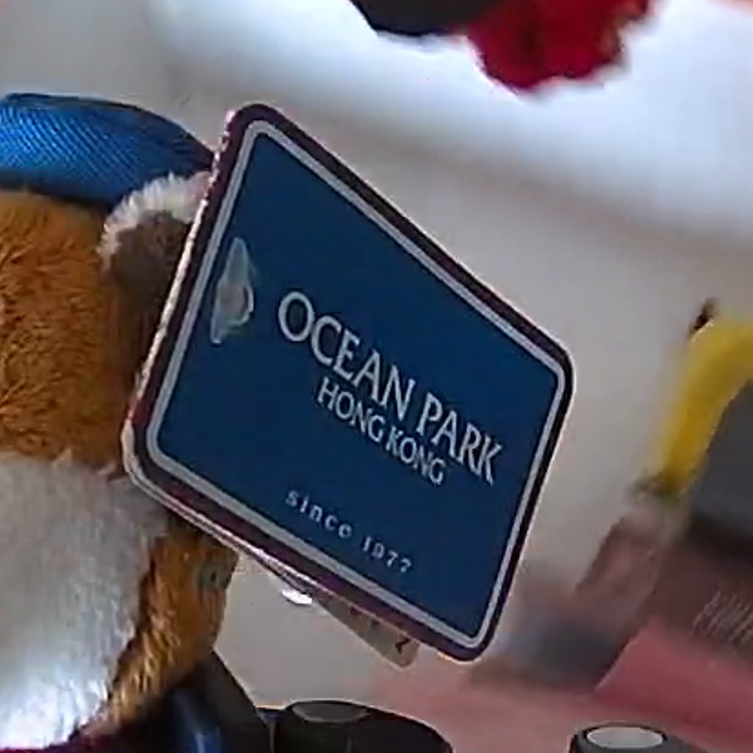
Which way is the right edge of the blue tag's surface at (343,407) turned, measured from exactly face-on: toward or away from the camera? Away.
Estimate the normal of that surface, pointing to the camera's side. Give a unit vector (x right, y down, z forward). x=0.73, y=-0.01, z=-0.68
